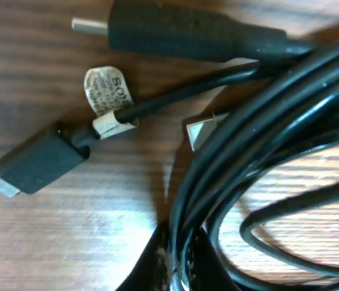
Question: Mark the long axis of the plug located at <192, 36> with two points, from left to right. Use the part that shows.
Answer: <72, 24> and <311, 48>

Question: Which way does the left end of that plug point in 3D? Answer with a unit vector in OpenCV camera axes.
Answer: x=-1.00, y=-0.07, z=-0.01

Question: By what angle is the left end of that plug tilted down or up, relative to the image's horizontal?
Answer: 6° up

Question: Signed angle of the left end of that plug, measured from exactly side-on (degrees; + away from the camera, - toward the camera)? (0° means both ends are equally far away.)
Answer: -4

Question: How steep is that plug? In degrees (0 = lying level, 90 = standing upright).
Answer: 2°

